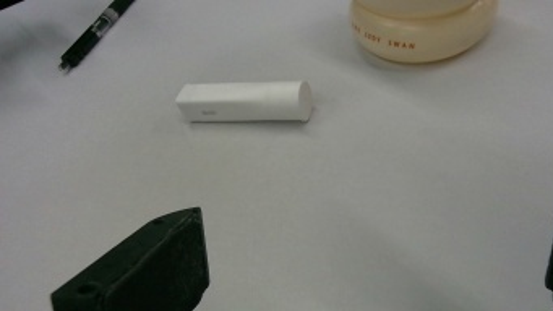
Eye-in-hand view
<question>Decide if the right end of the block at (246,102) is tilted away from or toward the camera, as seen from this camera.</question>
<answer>Toward</answer>
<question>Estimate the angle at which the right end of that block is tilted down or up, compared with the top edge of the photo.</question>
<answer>1 degree up</answer>
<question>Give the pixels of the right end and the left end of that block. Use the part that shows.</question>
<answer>(311,101) and (176,104)</answer>
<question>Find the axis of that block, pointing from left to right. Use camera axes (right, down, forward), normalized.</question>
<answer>x=0.89, y=0.01, z=-0.45</answer>
